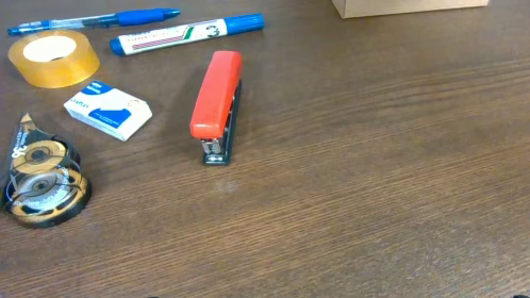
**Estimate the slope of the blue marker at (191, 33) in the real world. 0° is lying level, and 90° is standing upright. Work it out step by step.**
Ends: left (111, 47); right (264, 20)
Axis, right to left (right, down, forward): [-0.93, 0.30, -0.19]
Up: [-0.07, -0.66, -0.75]
Result: 1°

